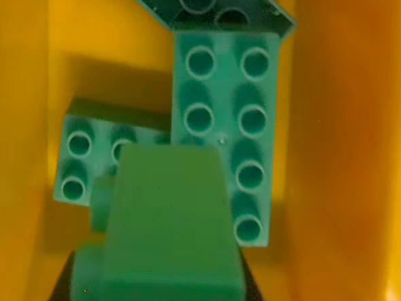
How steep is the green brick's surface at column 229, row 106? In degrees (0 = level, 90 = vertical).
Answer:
4 degrees
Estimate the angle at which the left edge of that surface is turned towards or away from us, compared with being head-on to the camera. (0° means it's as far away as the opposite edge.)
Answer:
Towards us by 4 degrees
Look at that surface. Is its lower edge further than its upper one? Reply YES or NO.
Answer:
YES
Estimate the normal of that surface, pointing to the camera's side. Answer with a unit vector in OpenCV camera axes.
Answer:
[0.00, 0.41, -0.91]
